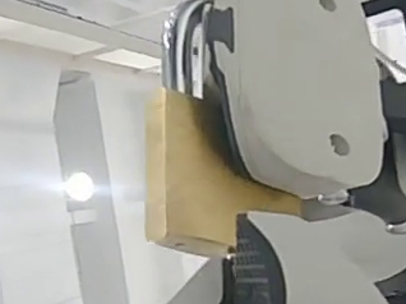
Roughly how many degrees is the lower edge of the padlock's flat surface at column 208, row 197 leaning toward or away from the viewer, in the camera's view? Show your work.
Normal (right, down, forward): (0.51, -0.39, -0.76)
Result: Toward by 23 deg.
